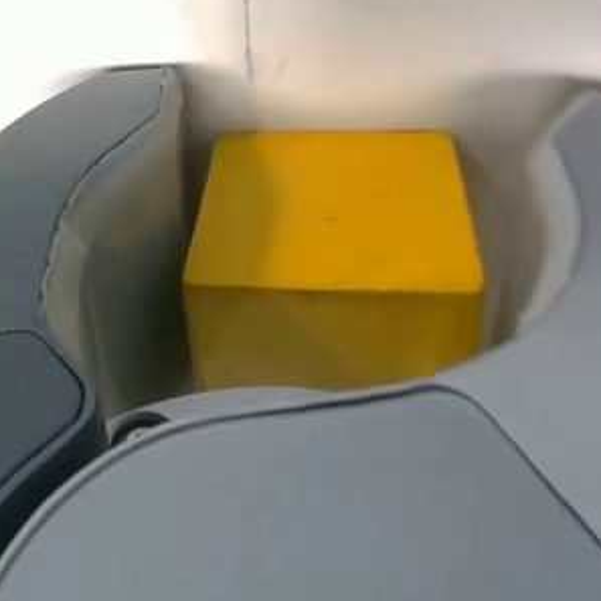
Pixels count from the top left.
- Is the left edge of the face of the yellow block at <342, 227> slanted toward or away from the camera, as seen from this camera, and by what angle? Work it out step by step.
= Normal (right, down, forward): x=-0.01, y=-0.68, z=-0.73
Result: 2° toward
